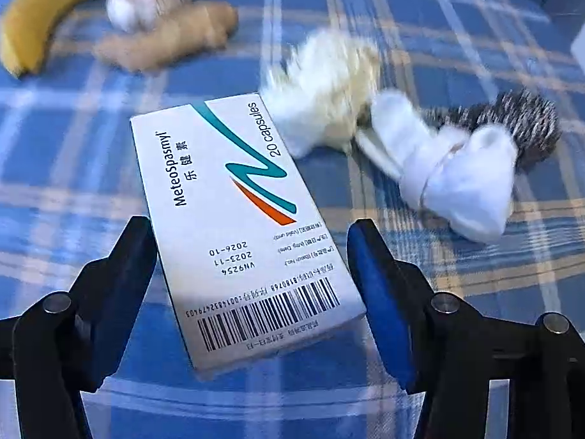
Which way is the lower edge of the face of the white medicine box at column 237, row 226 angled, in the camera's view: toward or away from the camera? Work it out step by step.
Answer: Normal (right, down, forward): (0.13, -0.50, -0.86)
Result: toward
